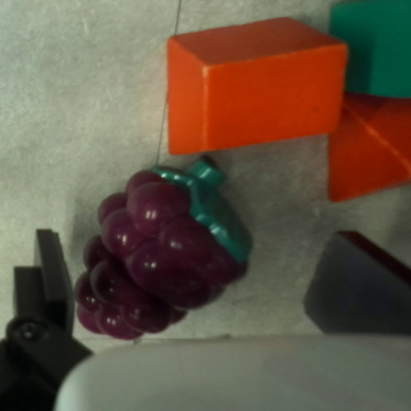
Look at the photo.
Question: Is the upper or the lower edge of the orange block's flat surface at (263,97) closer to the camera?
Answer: Upper

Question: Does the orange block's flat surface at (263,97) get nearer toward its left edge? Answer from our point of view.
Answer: Yes

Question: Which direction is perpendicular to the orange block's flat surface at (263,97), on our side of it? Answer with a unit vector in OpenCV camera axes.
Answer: (0.39, 0.33, -0.86)

